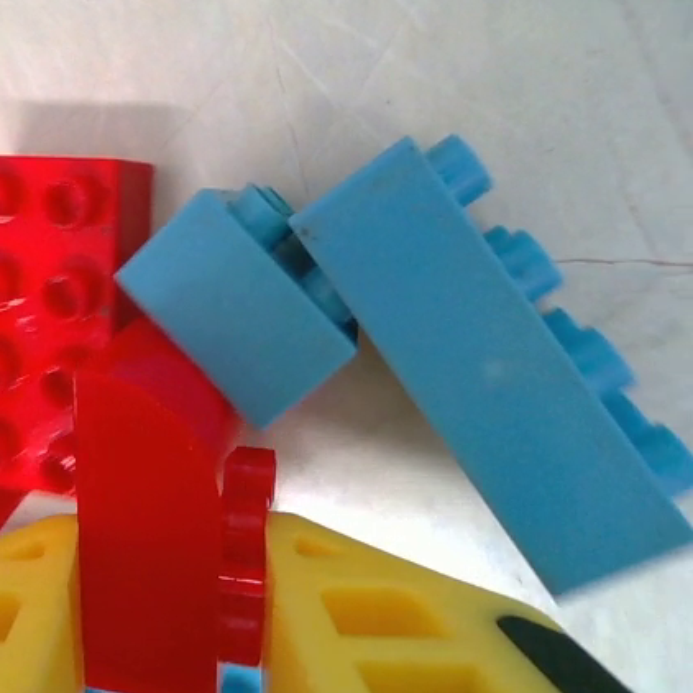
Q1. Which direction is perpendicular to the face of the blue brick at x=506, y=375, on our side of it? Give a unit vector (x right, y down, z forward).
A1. (-0.03, 0.22, -0.97)

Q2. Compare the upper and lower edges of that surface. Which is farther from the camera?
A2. Lower.

